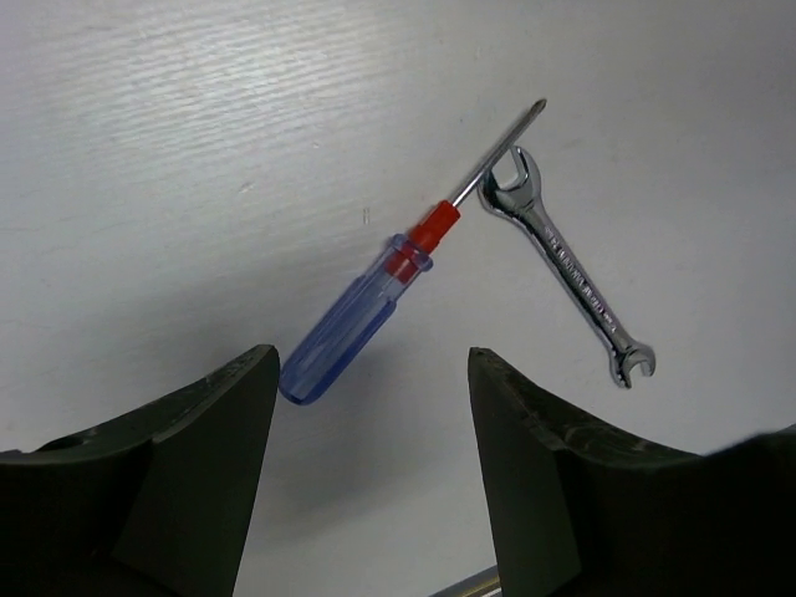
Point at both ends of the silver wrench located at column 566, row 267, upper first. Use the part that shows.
column 493, row 161 and column 643, row 380
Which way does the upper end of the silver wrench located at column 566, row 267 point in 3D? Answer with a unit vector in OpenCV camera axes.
x=-0.62, y=-0.70, z=-0.36
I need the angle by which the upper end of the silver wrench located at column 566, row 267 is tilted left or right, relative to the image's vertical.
35 degrees left
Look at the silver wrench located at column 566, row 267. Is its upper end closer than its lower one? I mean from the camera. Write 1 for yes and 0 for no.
1
